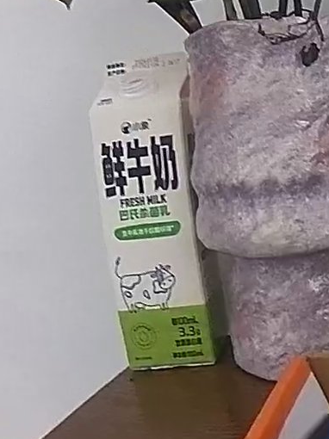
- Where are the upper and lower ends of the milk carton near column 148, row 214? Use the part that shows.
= column 133, row 58 and column 175, row 369
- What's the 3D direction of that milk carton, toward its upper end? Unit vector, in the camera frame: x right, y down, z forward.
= x=-0.14, y=-0.98, z=-0.13
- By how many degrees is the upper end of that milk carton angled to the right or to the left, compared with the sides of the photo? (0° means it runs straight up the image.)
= 8° left
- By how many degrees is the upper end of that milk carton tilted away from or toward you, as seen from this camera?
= 7° toward
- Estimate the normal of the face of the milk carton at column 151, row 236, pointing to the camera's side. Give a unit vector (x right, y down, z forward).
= x=-0.28, y=0.17, z=-0.95
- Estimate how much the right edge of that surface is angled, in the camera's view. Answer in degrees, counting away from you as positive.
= -18
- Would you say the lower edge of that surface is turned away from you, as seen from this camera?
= yes
